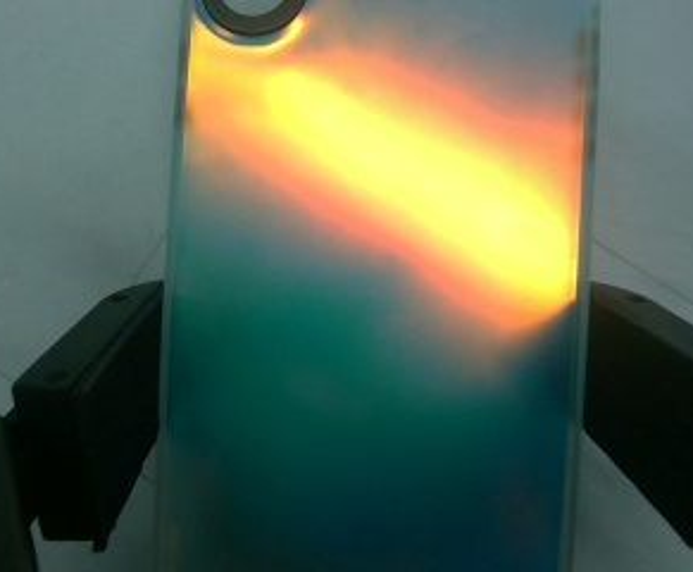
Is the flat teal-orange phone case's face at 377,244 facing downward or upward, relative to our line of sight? Upward.
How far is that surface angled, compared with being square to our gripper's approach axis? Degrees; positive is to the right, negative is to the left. -1
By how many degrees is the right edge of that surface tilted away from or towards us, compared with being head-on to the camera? 6 deg away from us.
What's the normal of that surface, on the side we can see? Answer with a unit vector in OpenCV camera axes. [0.04, -0.07, -1.00]
